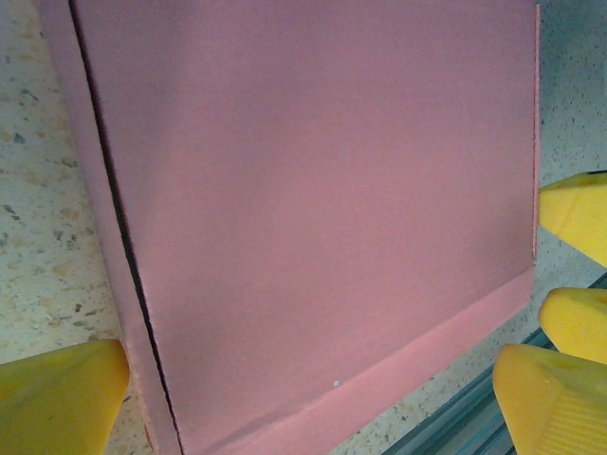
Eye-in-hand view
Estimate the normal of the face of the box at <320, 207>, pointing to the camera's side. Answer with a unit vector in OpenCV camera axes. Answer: (0.55, 0.11, -0.83)
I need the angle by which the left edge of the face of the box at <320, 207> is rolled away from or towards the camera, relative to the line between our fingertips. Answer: 35 degrees towards the camera
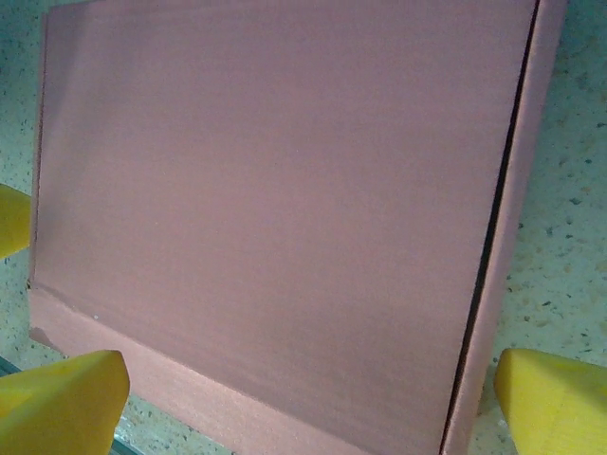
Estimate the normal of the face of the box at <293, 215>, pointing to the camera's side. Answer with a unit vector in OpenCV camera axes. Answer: (-0.48, 0.01, -0.88)
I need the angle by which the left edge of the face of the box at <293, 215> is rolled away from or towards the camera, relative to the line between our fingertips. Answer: 28 degrees away from the camera
